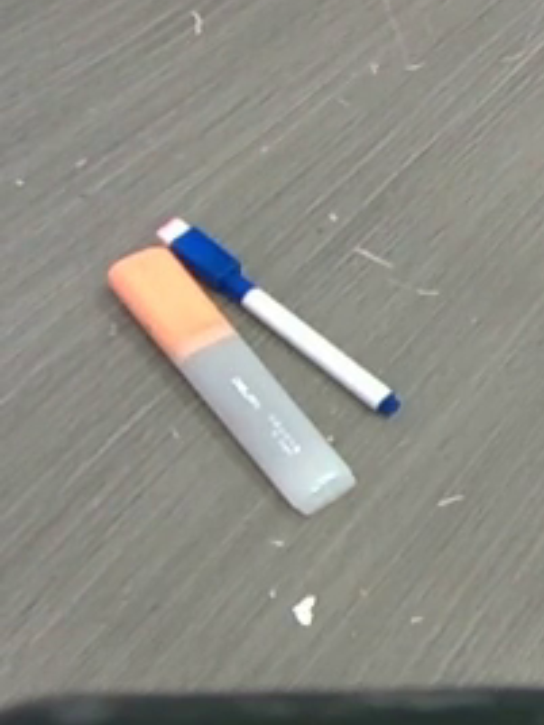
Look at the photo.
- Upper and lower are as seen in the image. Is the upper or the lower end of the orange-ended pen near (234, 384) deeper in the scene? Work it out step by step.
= Ends: lower (330, 500); upper (129, 257)
Axis, upper to lower (right, down, forward): (0.55, 0.76, -0.35)
Result: Upper.
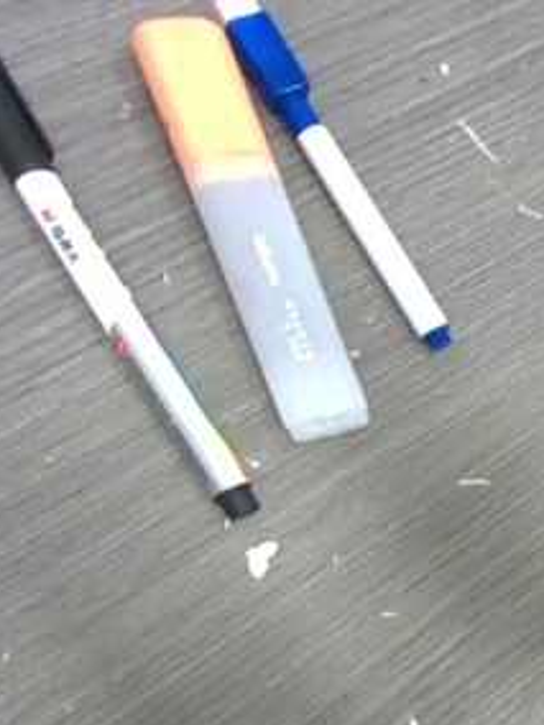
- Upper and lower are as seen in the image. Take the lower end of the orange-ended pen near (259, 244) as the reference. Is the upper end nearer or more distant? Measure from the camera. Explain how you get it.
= Ends: upper (173, 17); lower (331, 435)
Axis, lower to upper (right, down, forward): (-0.28, -0.93, 0.25)
Result: More distant.
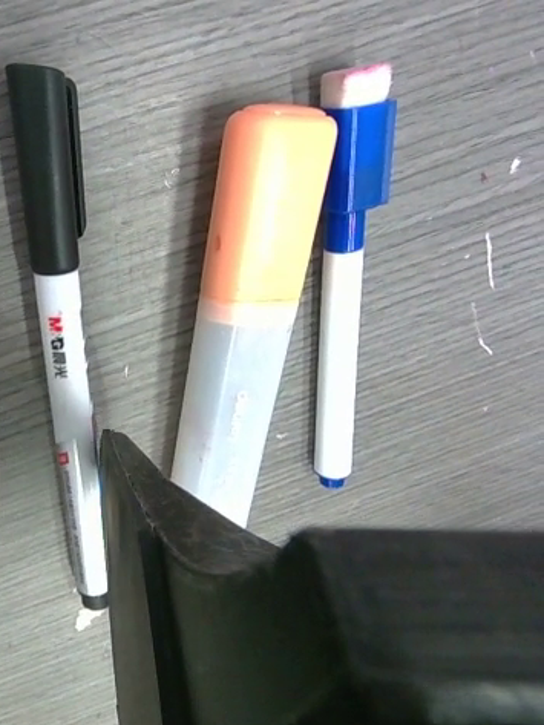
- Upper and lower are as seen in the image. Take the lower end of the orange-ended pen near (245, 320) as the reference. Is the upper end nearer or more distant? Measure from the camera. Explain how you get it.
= Ends: upper (282, 105); lower (210, 518)
Axis, lower to upper (right, down, forward): (0.17, -0.91, -0.37)
Result: Nearer.
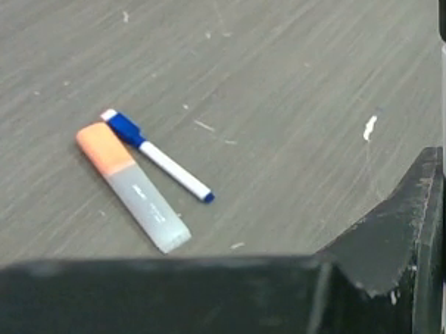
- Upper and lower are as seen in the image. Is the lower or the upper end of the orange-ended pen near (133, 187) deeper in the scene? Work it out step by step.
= Ends: lower (178, 246); upper (86, 126)
Axis, upper to lower (right, down, forward): (0.58, 0.76, -0.31)
Result: Upper.
